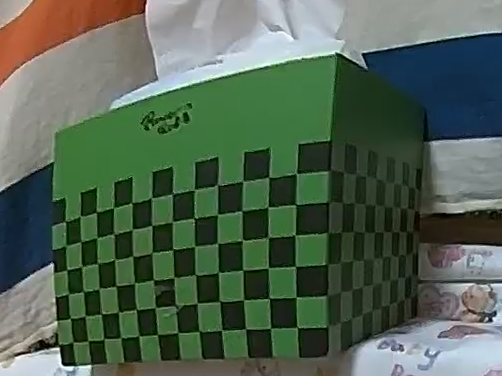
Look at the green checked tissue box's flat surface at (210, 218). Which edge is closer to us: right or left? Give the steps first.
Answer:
Normal (right, down, forward): [-0.53, -0.06, -0.85]
Result: right
